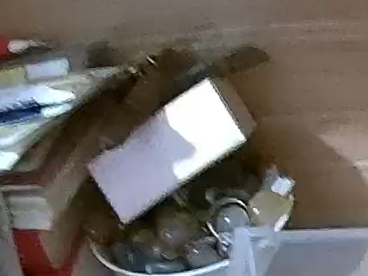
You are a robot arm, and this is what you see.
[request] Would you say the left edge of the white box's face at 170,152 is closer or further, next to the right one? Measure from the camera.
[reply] Further.
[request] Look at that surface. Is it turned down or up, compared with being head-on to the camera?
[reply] Down.
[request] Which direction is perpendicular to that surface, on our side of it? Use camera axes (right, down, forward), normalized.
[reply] x=-0.16, y=0.16, z=-0.97
